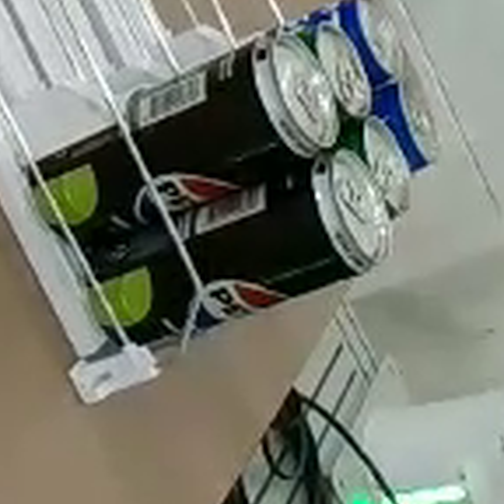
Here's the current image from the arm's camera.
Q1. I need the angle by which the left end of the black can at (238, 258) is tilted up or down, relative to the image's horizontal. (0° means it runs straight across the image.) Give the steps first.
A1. Ends: left (94, 317); right (381, 197)
Result: 23 degrees down.

